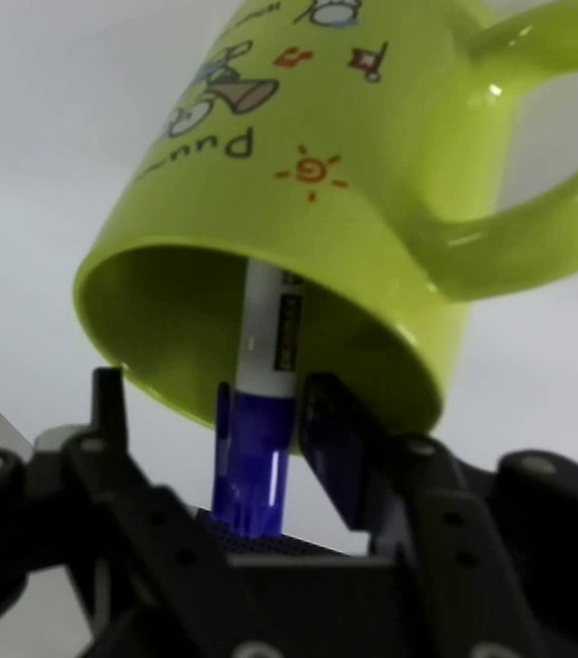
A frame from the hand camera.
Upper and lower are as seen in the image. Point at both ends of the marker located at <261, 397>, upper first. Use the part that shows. <278, 262> and <244, 536>
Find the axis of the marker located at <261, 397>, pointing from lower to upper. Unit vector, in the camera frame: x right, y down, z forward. (0.12, -0.98, -0.13)
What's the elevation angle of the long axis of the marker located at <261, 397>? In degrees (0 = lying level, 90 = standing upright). 49°
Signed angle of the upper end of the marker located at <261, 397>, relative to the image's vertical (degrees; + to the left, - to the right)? -7
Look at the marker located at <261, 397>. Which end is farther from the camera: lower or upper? Lower
